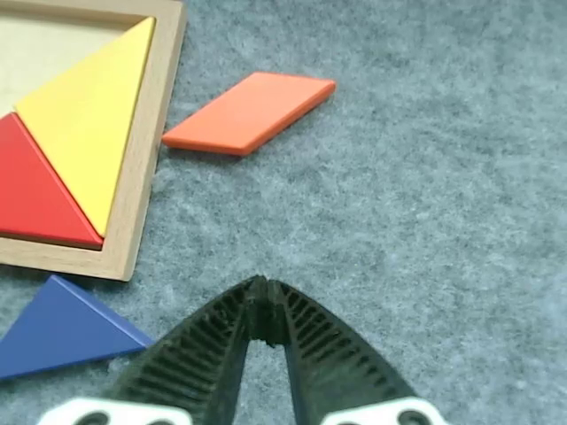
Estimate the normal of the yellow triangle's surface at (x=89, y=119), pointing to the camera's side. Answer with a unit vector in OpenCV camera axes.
[0.00, -0.21, -0.98]
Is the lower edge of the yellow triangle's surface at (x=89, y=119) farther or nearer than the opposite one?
nearer
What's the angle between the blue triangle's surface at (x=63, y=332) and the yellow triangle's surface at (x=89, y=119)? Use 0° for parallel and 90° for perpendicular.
1 degree
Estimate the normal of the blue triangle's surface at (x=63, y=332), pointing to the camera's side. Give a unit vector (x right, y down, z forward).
[-0.02, -0.21, -0.98]
